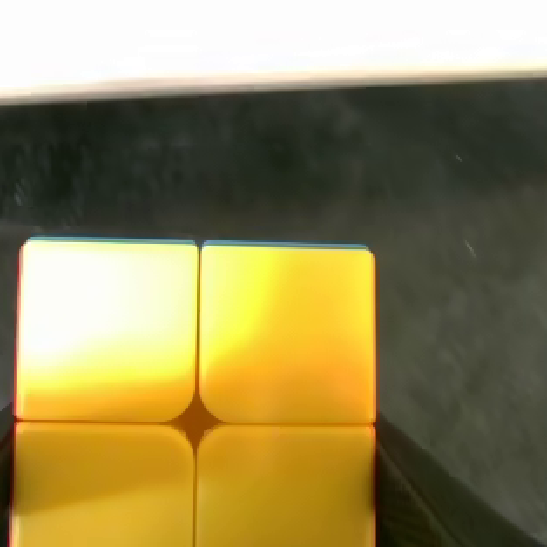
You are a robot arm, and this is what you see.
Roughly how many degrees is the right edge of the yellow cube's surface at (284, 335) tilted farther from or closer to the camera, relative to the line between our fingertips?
Farther by 2°.
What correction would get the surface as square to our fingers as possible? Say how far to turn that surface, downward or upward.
Turn it down by 36°.
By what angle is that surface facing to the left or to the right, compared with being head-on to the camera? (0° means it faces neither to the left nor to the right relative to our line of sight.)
Right by 11°.
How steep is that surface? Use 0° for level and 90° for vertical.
5°.
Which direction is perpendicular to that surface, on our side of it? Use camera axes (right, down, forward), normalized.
(0.17, -0.08, -0.98)
